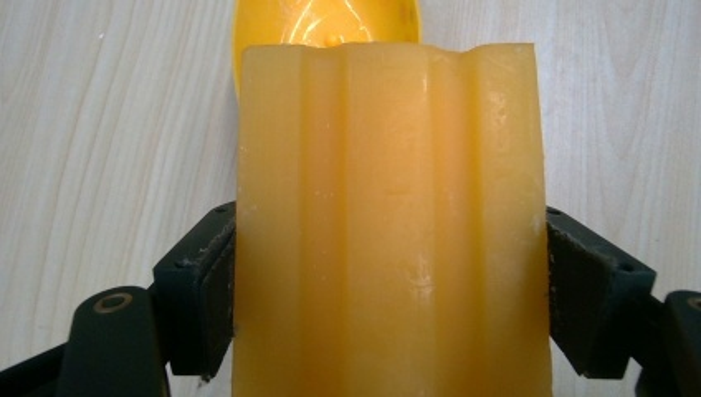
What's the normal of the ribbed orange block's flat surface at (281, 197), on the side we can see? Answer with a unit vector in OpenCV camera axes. x=-0.01, y=-0.07, z=-1.00
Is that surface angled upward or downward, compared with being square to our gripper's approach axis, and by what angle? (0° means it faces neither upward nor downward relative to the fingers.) 21° upward
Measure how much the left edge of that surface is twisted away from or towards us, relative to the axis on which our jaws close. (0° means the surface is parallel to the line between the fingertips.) 1° away from us
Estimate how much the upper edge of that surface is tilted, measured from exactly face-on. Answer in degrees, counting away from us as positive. 4
